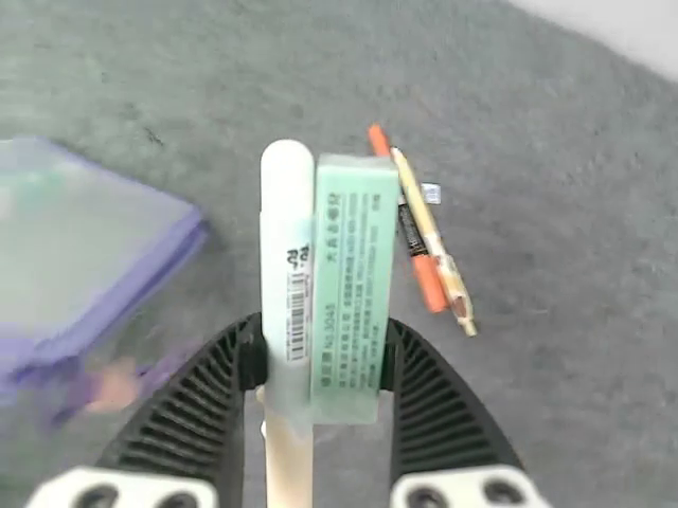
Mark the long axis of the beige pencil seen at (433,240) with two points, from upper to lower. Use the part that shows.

(393,147) and (475,335)

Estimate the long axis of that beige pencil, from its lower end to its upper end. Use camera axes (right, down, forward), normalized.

[-0.38, -0.92, 0.13]

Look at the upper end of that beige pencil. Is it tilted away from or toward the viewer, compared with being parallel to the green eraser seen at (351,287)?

Away

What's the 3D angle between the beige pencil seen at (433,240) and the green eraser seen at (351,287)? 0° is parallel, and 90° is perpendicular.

36 degrees

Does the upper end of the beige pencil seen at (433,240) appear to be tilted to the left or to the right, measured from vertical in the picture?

Left

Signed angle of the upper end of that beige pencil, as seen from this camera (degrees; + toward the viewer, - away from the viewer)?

-5

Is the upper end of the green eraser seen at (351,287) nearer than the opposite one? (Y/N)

Y

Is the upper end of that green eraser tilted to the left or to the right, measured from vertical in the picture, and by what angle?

3 degrees right

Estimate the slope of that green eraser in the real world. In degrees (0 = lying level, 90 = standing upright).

32 degrees

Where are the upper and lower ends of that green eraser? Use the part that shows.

(357,155) and (345,424)

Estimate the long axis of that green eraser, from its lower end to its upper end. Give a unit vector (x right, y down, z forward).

[0.03, -0.94, -0.34]

